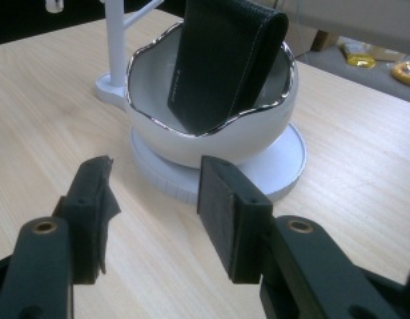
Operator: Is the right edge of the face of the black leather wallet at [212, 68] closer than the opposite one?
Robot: yes
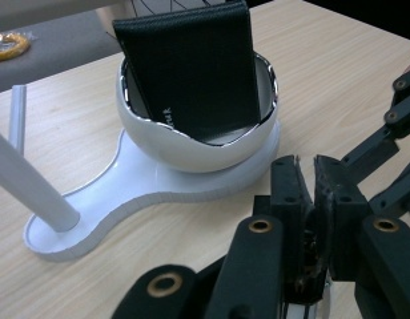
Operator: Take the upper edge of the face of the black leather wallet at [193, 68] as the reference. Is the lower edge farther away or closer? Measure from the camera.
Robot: farther away
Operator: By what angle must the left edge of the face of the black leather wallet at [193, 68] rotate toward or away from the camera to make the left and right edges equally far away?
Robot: turn it away from the camera by 12 degrees
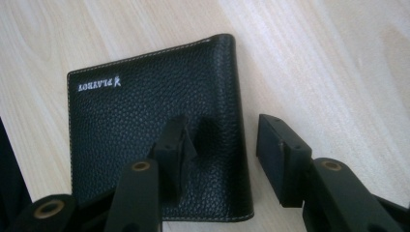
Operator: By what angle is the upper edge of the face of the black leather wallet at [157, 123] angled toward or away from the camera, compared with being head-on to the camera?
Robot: 0 degrees
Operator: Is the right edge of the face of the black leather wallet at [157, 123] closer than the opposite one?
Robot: yes
